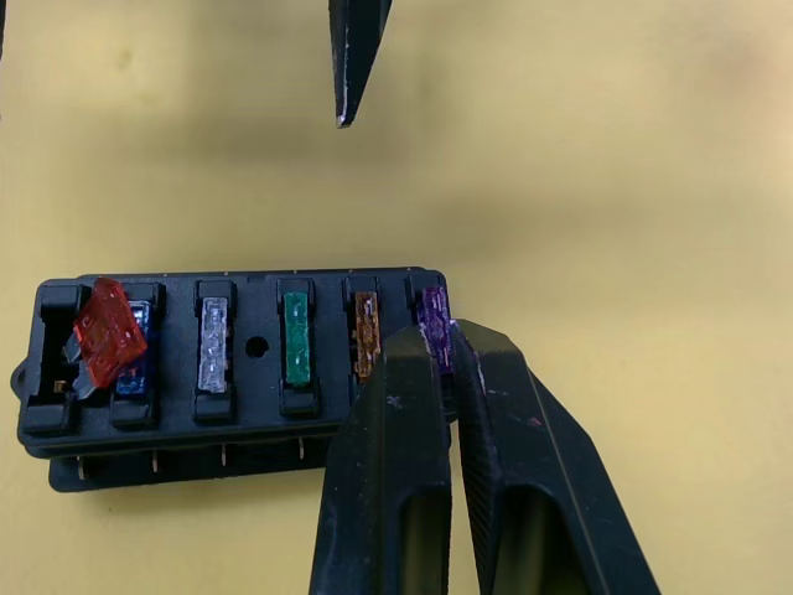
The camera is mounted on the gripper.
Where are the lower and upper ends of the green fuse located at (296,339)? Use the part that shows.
(298,386) and (295,292)
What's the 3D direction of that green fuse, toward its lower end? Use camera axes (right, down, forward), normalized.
[0.11, 0.92, -0.38]
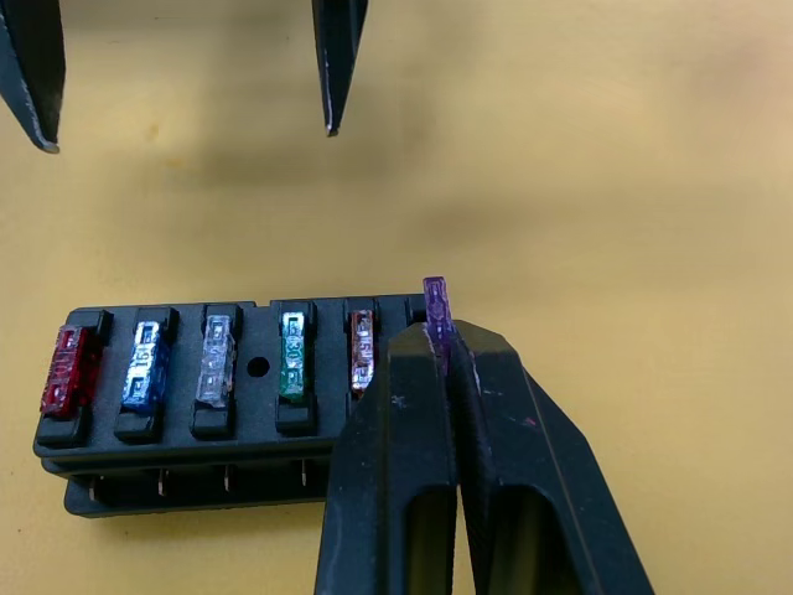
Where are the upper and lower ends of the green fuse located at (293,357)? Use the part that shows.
(293,312) and (292,402)
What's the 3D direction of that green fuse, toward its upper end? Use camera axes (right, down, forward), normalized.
[-0.10, -0.86, 0.51]
